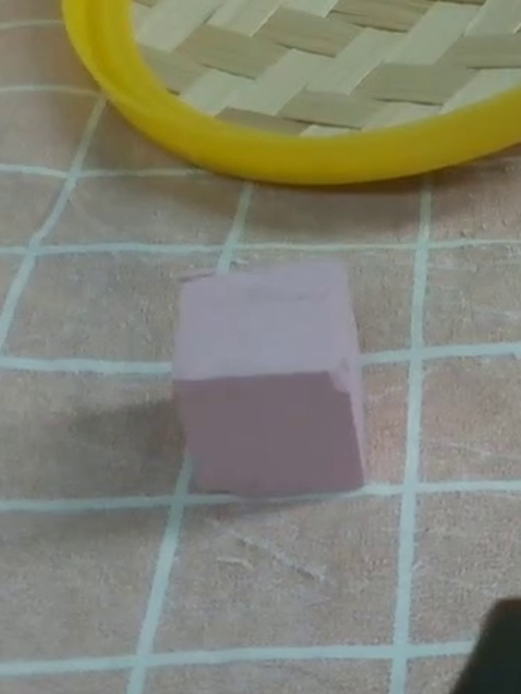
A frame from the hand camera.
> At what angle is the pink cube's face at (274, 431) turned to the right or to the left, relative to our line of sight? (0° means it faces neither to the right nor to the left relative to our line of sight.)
7 degrees left
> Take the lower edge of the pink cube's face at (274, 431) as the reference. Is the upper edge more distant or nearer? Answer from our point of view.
nearer
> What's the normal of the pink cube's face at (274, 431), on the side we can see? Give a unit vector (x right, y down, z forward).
x=-0.09, y=0.66, z=-0.74
